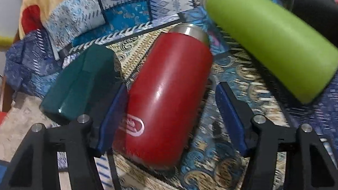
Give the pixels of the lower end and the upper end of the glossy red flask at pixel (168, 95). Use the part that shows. (142, 164) and (192, 24)
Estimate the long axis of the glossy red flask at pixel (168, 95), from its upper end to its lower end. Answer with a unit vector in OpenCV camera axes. x=-0.32, y=0.90, z=-0.31
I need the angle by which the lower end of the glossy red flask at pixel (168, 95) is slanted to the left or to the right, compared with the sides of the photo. to the left by 20 deg
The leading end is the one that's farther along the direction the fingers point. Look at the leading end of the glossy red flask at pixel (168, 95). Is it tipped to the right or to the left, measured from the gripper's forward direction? to the right
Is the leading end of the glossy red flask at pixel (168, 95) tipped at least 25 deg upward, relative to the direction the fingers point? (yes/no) yes
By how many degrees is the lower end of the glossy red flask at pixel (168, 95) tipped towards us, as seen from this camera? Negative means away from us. 21
